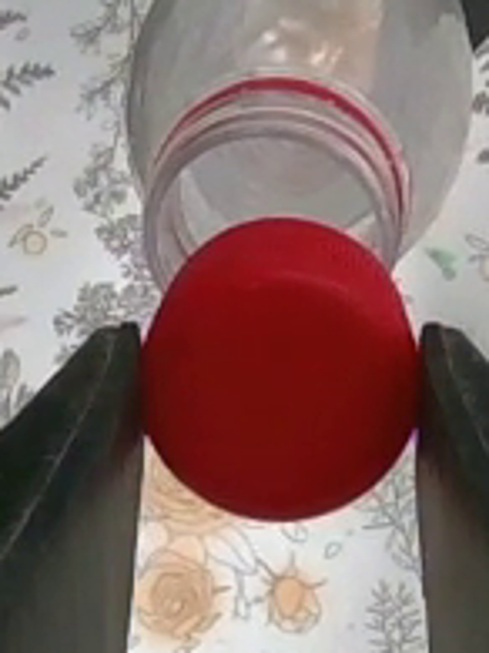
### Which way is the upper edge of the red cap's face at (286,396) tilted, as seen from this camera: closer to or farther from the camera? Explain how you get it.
Normal (right, down, forward): [-0.02, 0.38, -0.92]
Result: closer to the camera

